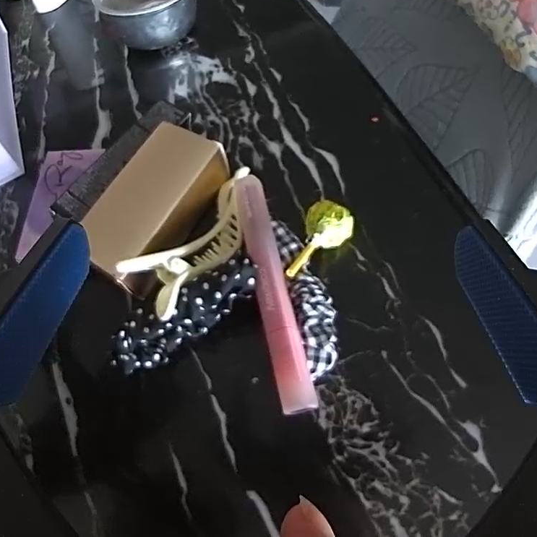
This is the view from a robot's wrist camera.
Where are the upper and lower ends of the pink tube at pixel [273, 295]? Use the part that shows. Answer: [246, 176] and [303, 412]
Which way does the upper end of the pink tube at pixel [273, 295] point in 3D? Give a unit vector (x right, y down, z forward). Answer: x=-0.20, y=-0.88, z=0.44
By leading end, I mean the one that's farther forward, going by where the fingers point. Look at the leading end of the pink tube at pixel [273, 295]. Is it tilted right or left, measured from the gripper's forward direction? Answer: Left
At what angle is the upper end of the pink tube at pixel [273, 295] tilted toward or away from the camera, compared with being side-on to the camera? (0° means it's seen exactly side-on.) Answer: Away from the camera by 24°
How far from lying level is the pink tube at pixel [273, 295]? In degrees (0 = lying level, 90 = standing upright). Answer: 4°
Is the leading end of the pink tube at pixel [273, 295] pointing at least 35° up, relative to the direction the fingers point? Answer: No
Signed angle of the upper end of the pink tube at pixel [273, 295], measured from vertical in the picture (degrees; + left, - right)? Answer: 14
